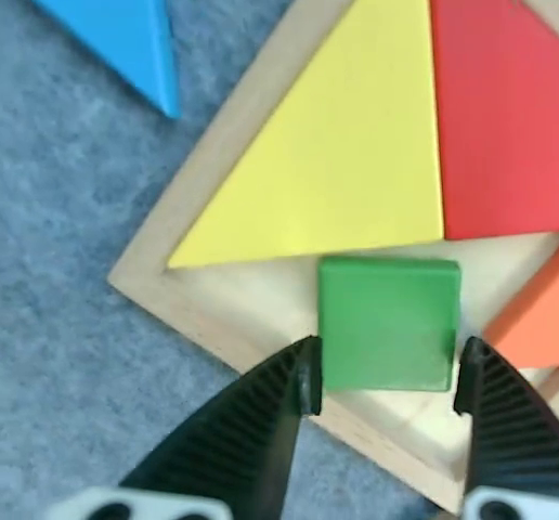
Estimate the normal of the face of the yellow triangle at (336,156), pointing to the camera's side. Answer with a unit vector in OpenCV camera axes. [-0.16, 0.29, -0.94]
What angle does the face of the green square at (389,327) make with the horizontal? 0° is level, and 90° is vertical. 1 deg
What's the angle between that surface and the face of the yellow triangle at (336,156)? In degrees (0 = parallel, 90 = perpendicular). 1 deg
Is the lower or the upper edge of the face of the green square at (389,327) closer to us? Upper
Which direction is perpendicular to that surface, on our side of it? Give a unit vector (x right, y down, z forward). [-0.17, 0.31, -0.94]
